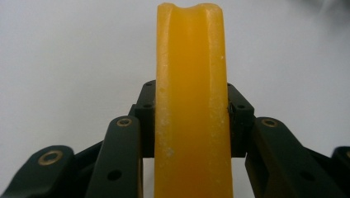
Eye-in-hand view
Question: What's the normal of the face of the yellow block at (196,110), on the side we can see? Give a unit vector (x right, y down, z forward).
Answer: (0.04, -0.20, -0.98)

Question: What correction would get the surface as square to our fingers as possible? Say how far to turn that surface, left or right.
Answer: Turn it 2 degrees left

